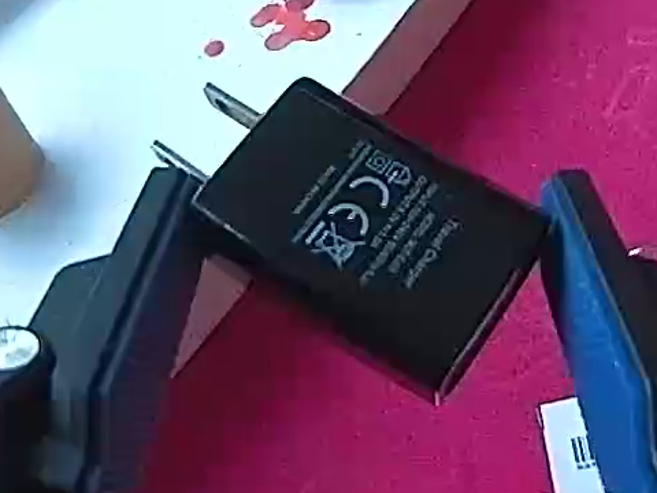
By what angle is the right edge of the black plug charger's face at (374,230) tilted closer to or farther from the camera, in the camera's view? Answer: 0 degrees
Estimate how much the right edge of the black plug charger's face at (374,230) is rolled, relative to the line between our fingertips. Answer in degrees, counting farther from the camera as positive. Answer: 0
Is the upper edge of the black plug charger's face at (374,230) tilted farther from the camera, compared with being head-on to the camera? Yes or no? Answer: Yes
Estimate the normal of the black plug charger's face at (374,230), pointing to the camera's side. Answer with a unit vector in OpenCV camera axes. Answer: (-0.04, -0.26, -0.96)
